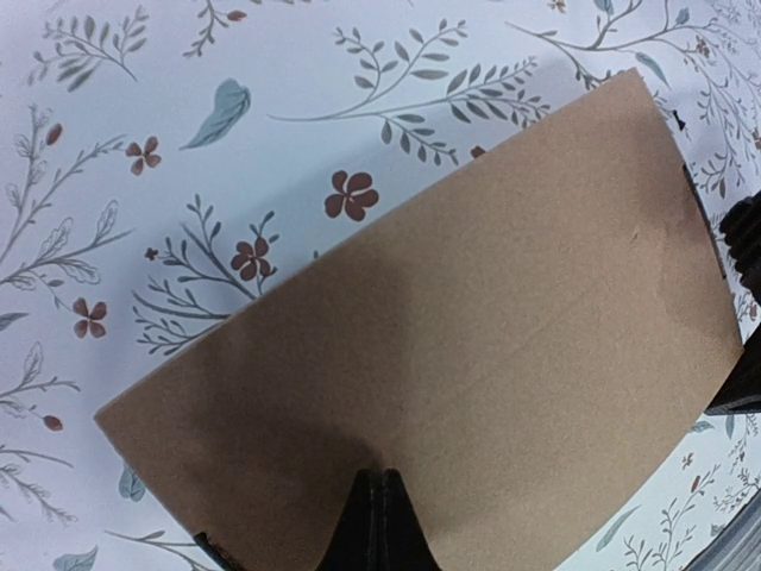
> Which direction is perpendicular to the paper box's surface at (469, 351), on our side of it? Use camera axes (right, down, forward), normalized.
(0.18, -0.02, -0.98)
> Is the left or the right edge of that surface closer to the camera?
left
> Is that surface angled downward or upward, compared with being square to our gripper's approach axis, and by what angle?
up by 27°
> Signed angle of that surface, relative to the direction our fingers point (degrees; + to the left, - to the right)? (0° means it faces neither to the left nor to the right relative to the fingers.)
-11
